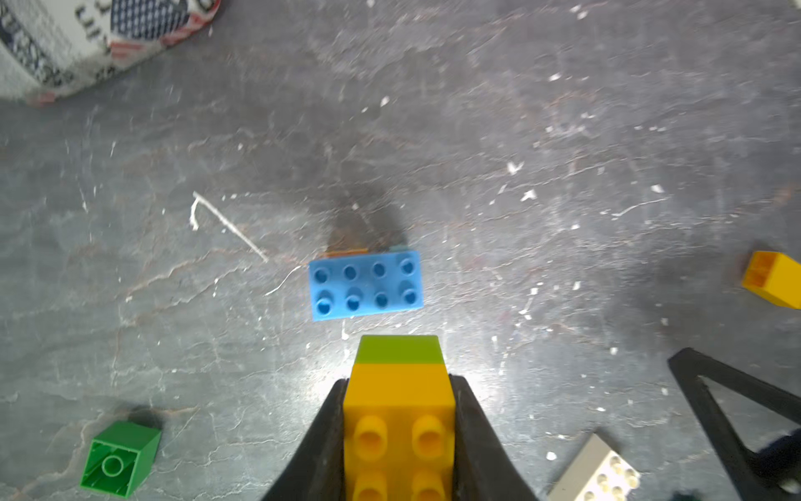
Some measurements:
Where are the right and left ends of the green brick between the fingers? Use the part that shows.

(443, 348) and (355, 351)

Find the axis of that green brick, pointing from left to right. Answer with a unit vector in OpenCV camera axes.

(1.00, 0.01, 0.09)

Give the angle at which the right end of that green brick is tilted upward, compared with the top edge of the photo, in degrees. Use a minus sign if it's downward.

1

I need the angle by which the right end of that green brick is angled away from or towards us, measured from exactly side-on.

away by 5°

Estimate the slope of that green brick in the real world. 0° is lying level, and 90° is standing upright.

1°

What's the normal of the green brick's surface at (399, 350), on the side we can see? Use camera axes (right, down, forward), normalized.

(0.02, -0.98, -0.21)

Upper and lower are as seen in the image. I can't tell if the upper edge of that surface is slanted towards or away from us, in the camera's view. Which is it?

away

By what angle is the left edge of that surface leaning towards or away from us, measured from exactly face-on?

towards by 3°

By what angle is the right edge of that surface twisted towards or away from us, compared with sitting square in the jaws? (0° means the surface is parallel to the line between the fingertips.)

away by 2°

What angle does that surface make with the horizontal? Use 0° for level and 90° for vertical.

81°

